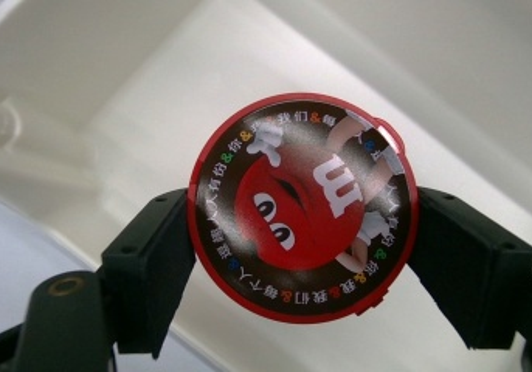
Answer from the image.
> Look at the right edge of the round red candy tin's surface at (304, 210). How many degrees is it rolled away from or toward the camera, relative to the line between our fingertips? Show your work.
Normal (right, down, forward): (-0.04, 0.01, -1.00)
Line between the fingertips: (1.00, 0.01, -0.01)
Result: 2 degrees toward
